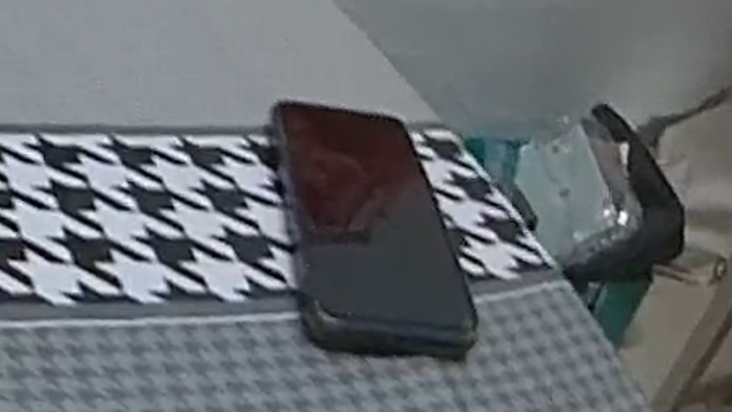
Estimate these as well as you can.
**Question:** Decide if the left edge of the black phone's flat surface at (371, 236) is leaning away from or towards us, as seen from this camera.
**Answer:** Towards

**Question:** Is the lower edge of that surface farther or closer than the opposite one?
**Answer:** Closer

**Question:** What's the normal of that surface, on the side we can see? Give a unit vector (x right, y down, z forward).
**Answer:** [0.30, -0.79, -0.53]

